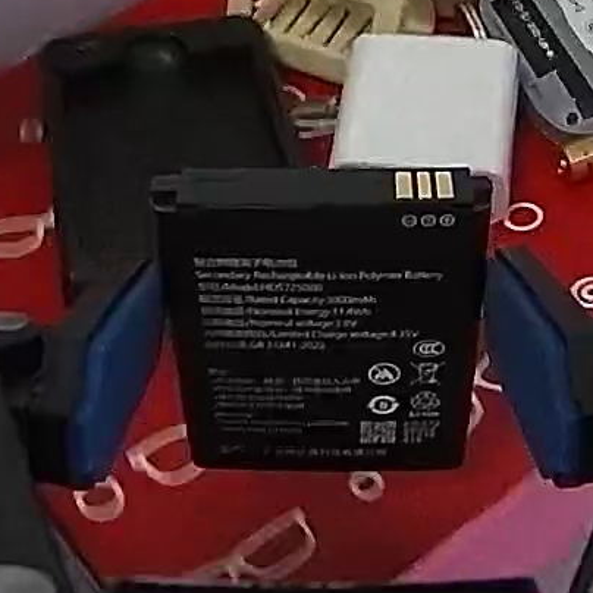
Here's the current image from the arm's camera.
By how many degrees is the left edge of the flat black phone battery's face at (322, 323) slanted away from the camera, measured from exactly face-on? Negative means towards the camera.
2
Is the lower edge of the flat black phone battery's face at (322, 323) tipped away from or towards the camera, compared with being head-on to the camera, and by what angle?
33° away from the camera
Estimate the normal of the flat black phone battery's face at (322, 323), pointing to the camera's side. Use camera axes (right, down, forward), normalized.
[-0.05, 0.52, -0.85]
